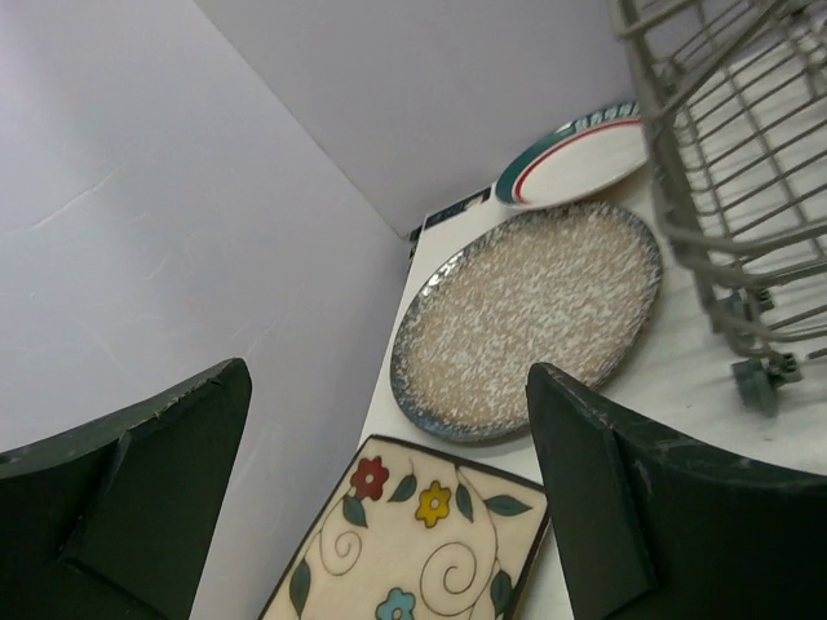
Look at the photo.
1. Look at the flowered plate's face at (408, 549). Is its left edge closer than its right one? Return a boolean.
False
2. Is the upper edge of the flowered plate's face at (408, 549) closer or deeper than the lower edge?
Deeper
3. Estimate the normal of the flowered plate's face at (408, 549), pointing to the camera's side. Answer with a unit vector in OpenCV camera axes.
[-0.60, -0.61, -0.52]
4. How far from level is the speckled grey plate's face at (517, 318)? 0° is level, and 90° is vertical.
2 deg
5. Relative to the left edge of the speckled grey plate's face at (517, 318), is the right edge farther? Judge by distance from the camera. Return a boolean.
False
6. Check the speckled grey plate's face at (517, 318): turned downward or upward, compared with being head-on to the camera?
Up
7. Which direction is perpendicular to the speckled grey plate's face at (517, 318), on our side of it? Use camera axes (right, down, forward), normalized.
[-0.60, -0.62, -0.51]
